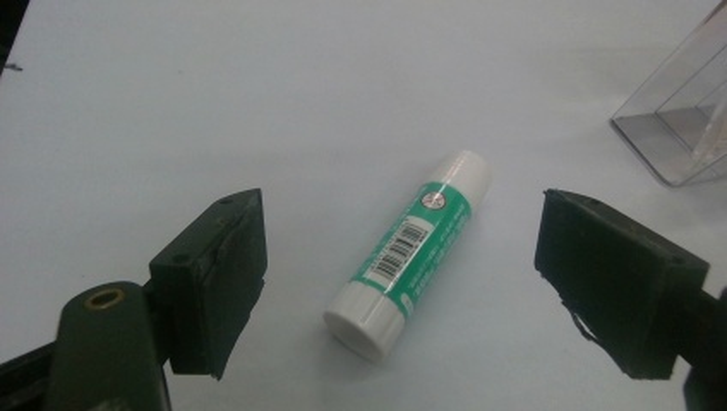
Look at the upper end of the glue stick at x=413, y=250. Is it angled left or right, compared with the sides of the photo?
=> right
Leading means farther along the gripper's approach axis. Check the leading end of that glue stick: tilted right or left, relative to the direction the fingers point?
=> right
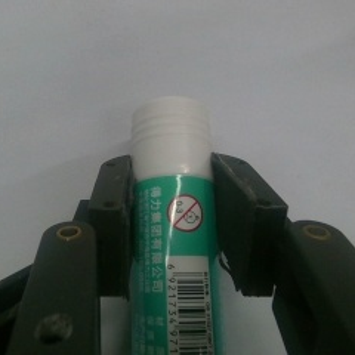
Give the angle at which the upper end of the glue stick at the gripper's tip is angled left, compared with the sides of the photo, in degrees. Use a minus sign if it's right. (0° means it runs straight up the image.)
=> 2
